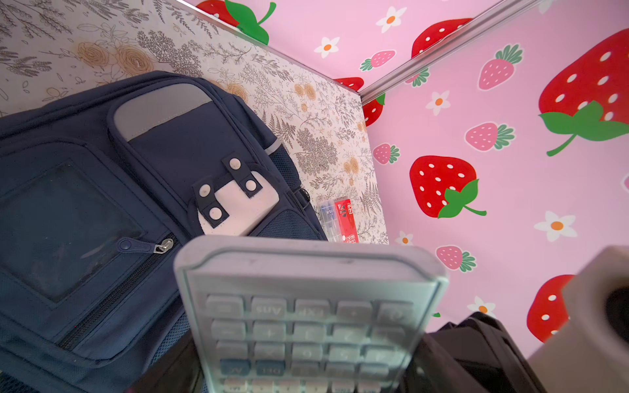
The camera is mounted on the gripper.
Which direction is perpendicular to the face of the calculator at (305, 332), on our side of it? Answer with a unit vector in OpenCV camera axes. x=0.05, y=0.41, z=-0.91
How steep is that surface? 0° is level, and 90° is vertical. 56 deg.
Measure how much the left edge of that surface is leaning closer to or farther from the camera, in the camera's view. Closer to the camera by 1 deg.
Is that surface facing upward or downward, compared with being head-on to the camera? Downward.
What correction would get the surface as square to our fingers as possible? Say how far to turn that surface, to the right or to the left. 0 deg.
